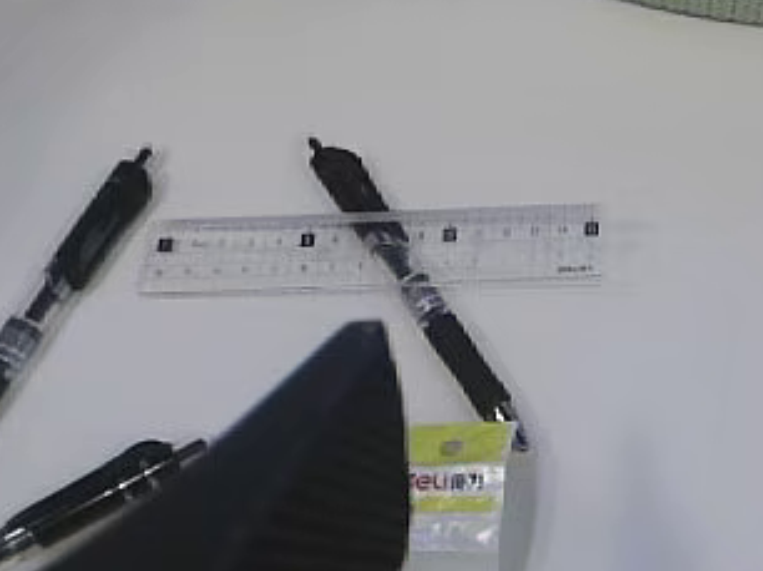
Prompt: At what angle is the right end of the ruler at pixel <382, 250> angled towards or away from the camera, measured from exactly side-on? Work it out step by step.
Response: Ends: right <600, 237>; left <140, 266>
Axis, left to right (right, down, forward): [0.99, -0.05, -0.13]
Result: 8° towards

